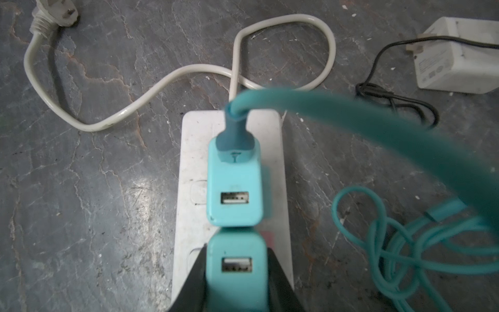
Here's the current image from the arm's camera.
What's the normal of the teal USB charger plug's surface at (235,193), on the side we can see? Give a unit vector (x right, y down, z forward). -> x=0.03, y=-0.21, z=-0.98
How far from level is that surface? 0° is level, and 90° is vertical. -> 2 degrees
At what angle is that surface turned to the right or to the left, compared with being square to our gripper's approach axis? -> left by 3 degrees
